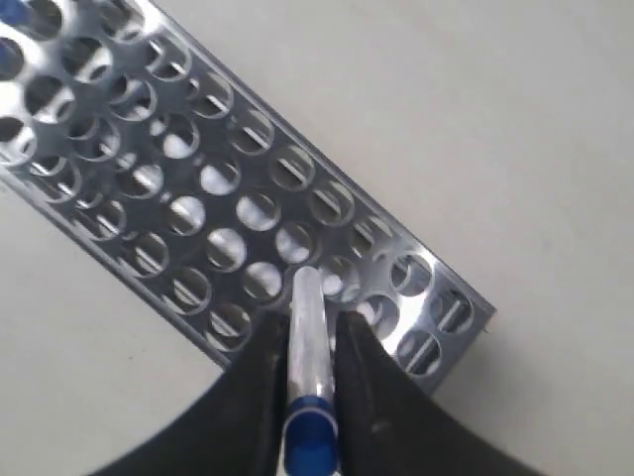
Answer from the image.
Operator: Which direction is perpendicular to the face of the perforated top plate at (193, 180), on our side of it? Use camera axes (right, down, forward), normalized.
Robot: (0.10, -0.01, -0.99)
